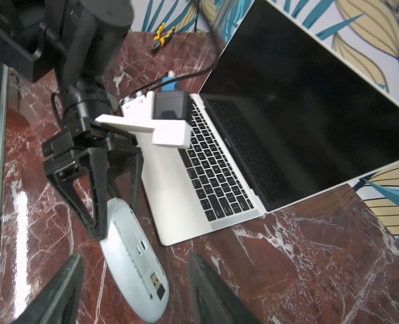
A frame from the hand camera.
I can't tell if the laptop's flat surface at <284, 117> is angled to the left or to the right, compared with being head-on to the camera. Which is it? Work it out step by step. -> Normal (right, down, forward): (-0.78, 0.13, -0.61)
Result: to the left
